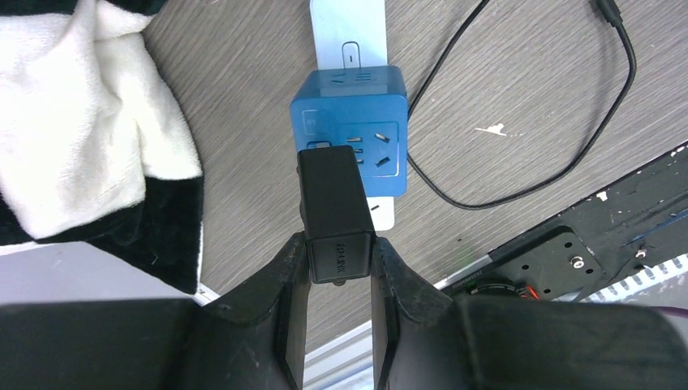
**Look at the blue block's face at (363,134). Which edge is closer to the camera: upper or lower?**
Upper

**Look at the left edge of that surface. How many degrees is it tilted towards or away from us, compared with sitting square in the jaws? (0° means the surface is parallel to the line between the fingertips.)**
4° away

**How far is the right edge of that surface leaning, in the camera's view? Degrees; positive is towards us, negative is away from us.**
2

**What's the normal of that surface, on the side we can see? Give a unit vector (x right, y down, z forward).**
[-0.08, 0.50, -0.86]

